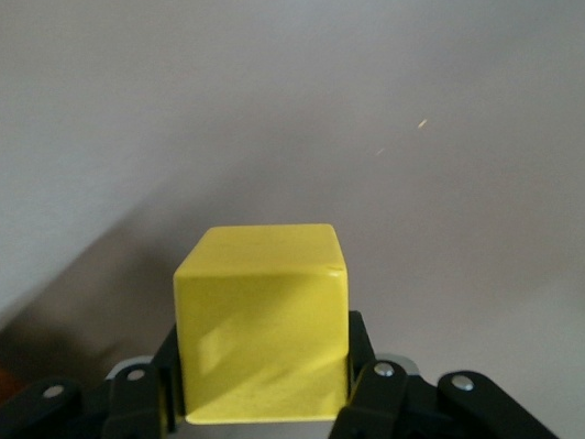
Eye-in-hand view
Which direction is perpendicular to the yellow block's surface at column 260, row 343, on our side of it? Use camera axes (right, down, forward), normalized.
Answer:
[-0.01, 0.21, -0.98]
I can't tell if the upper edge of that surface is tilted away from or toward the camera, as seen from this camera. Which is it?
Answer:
toward
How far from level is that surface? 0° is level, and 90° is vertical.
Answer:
10 deg
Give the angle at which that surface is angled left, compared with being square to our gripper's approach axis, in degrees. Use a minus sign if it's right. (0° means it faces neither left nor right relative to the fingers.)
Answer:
0
